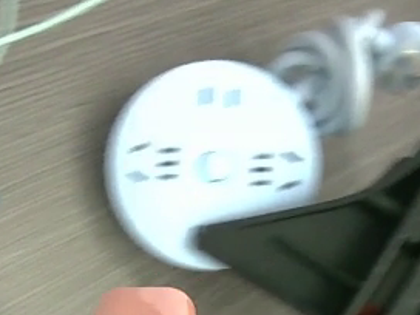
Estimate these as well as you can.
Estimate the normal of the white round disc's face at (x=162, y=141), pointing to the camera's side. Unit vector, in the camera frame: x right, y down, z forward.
x=0.22, y=-0.11, z=-0.97
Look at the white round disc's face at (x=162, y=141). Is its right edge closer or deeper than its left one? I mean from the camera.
deeper
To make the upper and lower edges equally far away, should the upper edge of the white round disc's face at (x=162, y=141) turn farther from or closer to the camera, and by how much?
turn it closer to the camera by 8 degrees
